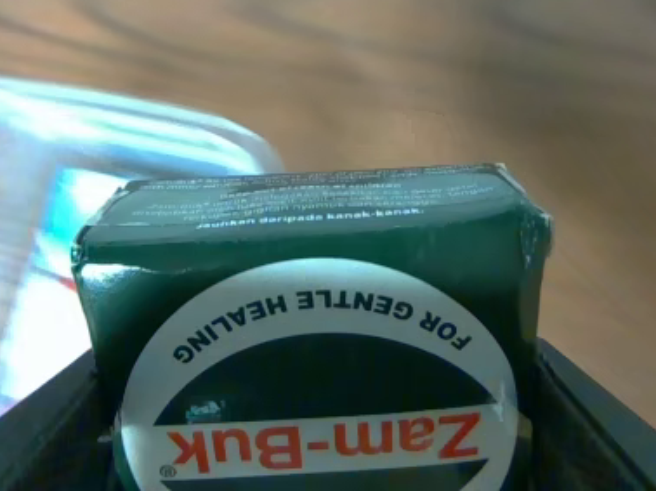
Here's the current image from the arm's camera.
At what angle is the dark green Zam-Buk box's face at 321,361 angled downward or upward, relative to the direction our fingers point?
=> 13° up
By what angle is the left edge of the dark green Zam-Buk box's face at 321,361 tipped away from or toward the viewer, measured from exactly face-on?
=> 2° toward
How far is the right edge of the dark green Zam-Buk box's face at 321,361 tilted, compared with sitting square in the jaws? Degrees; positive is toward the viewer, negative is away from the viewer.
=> -3
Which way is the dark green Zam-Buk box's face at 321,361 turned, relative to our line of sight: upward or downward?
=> down
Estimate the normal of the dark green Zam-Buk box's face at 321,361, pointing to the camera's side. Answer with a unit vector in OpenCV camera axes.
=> (0.05, 0.31, -0.95)
